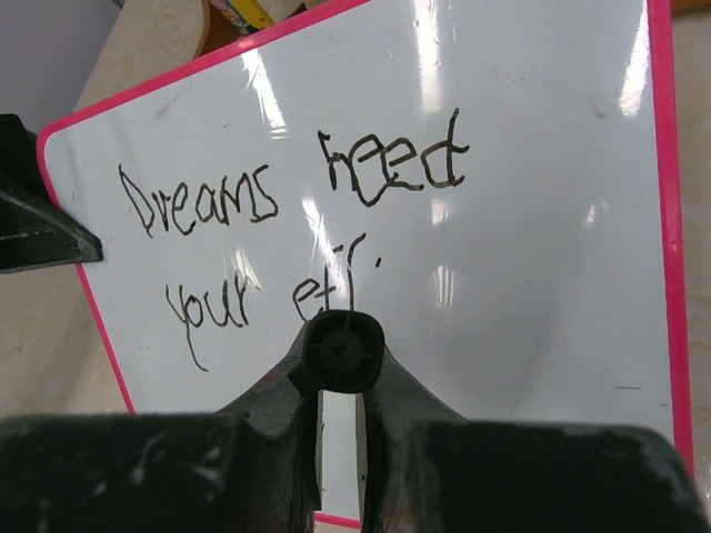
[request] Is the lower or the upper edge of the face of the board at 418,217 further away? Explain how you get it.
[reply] Normal (right, down, forward): [-0.41, 0.26, -0.87]
Result: Lower.
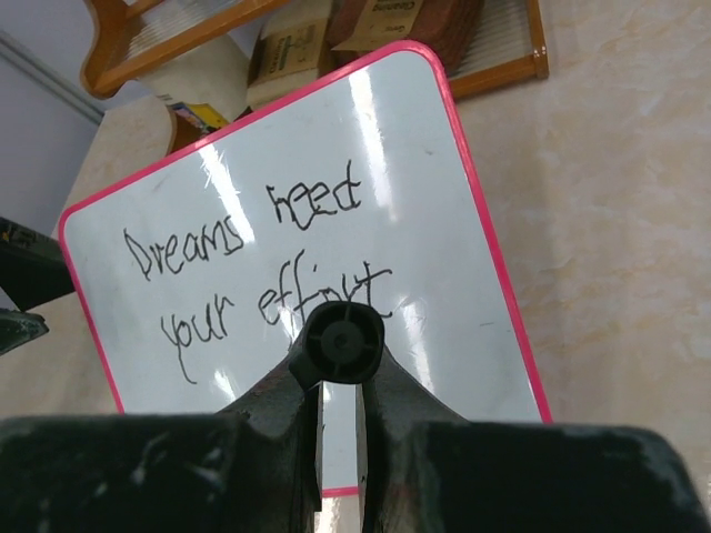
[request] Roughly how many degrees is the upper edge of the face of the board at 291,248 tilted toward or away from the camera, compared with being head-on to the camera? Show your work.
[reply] Normal (right, down, forward): [-0.34, 0.16, -0.93]
Result: 8° toward.
